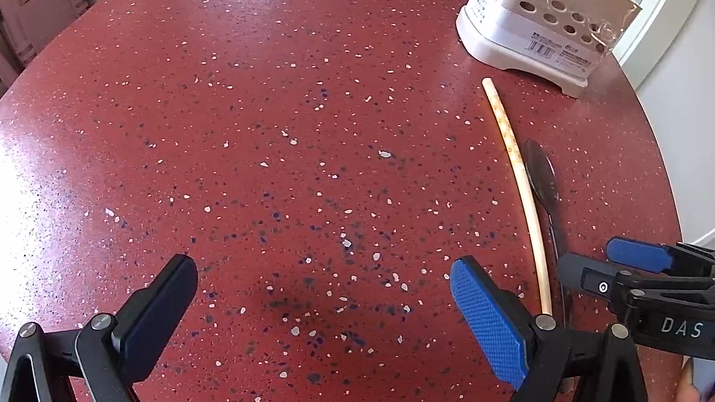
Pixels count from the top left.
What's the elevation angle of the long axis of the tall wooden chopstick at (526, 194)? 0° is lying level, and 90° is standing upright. 1 deg
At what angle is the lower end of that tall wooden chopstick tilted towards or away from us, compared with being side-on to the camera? 22 deg towards us
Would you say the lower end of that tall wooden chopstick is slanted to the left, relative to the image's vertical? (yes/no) no
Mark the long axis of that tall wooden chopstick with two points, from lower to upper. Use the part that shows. (547, 316) and (484, 78)
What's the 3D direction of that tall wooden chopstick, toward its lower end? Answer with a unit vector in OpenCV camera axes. [0.04, 0.92, -0.40]
